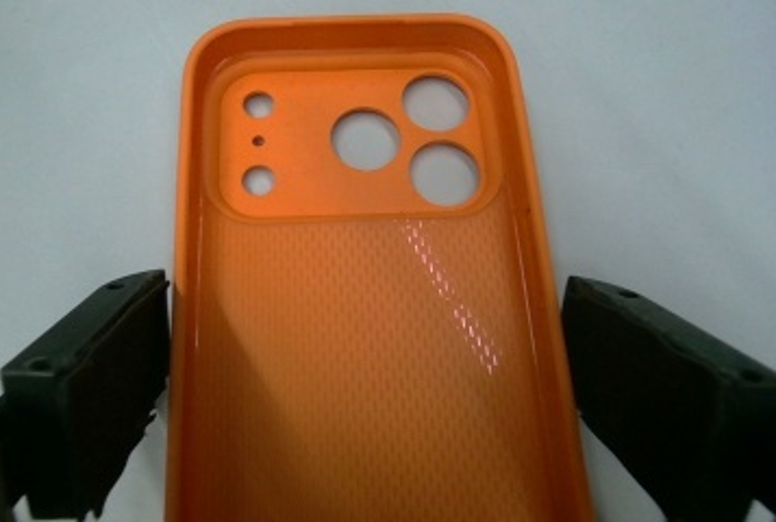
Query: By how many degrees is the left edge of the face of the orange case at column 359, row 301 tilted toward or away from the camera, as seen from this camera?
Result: Toward the camera by 5 degrees
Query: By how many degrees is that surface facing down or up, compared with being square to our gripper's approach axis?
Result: Up by 34 degrees
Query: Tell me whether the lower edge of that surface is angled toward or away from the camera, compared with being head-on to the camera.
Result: Toward the camera
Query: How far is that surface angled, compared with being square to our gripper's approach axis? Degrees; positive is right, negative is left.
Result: -1
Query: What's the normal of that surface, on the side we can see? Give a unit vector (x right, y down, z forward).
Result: x=0.14, y=-0.27, z=-0.95
